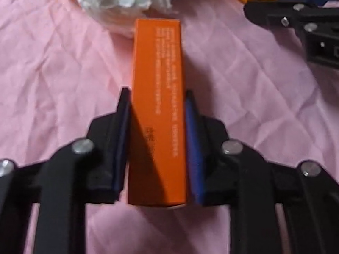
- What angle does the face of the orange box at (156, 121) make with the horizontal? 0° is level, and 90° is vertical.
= 1°.
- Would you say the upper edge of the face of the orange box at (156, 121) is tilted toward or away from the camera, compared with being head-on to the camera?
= Away.
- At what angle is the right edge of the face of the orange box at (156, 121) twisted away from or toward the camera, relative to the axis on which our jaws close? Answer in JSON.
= {"direction": "away", "degrees": 2}
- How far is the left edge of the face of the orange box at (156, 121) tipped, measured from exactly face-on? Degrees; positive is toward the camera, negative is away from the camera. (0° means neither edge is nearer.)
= 2
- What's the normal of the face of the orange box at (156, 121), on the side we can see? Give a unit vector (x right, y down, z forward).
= [0.08, -0.30, -0.95]
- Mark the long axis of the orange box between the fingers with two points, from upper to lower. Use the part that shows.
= (157, 18) and (156, 206)
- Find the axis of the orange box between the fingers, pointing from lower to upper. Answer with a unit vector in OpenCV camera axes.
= [-0.02, -0.95, 0.30]
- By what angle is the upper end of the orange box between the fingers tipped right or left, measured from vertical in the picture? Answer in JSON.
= {"direction": "none", "degrees": 0}
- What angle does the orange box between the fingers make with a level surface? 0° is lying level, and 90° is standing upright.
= 1°.
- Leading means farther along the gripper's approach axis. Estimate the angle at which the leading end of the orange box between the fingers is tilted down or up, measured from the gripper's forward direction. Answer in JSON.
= {"direction": "up", "degrees": 38}
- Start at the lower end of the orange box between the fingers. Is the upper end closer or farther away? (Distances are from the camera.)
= Farther away.
